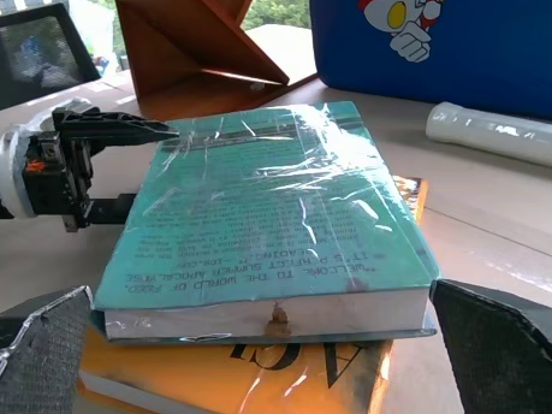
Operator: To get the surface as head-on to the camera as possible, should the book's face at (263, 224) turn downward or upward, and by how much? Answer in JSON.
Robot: {"turn": "down", "degrees": 56}
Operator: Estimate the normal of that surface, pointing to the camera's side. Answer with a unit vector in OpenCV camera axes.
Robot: x=-0.09, y=-0.84, z=-0.53
